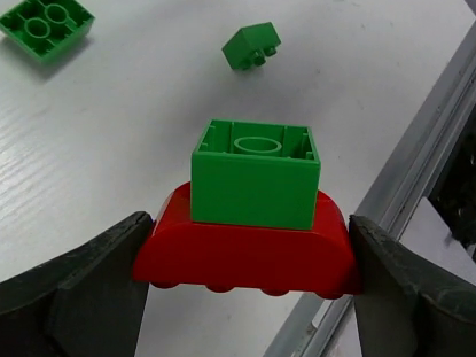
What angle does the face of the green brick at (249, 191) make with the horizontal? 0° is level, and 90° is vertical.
50°

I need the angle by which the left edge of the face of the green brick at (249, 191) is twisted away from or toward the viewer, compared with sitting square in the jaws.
0°

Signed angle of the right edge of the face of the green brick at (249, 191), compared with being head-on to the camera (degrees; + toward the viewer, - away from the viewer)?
3

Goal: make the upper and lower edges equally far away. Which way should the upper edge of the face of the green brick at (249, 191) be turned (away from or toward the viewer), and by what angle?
turn it away from the viewer by 22°

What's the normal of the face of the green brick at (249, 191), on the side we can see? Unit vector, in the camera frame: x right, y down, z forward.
[-0.07, 0.34, -0.94]

